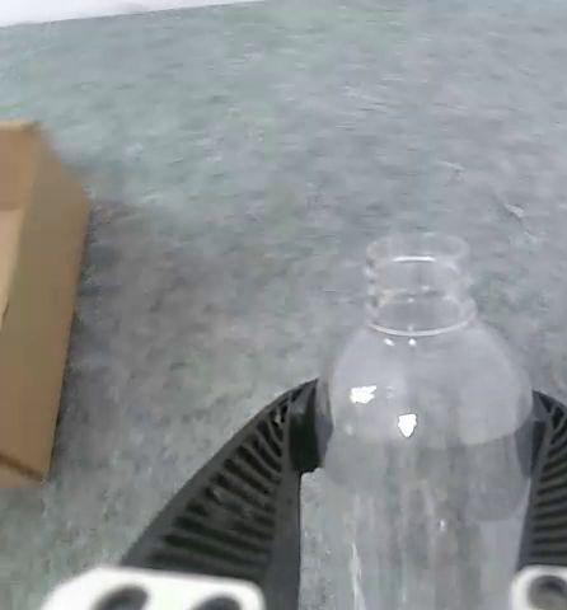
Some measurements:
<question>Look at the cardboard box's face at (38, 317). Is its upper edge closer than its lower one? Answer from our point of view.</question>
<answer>No.</answer>
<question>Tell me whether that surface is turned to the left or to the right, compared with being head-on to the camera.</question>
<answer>Right.</answer>
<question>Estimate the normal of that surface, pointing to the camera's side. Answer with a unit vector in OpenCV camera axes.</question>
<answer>x=0.98, y=-0.14, z=-0.11</answer>
